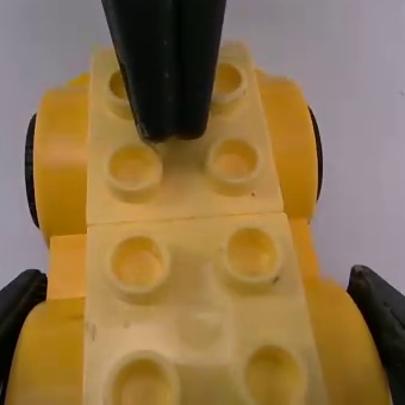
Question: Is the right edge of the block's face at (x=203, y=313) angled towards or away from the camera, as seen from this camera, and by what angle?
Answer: 0 degrees

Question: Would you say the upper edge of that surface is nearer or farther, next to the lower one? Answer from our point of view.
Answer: farther

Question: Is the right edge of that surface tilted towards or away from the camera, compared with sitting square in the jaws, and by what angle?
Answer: 0 degrees

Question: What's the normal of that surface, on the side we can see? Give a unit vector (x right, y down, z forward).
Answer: [0.00, -0.37, -0.93]

